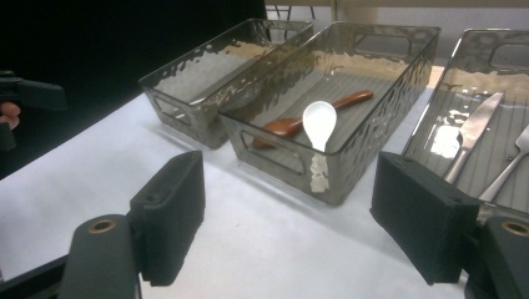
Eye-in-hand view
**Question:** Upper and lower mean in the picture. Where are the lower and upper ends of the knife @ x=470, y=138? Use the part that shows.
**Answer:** x=448, y=182 and x=494, y=91

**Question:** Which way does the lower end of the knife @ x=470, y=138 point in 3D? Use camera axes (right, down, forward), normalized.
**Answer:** x=-0.64, y=0.62, z=-0.45

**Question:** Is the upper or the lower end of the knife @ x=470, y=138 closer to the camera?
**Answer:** Lower

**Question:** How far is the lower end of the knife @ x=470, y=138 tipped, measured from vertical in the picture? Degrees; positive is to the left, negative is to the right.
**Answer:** 27

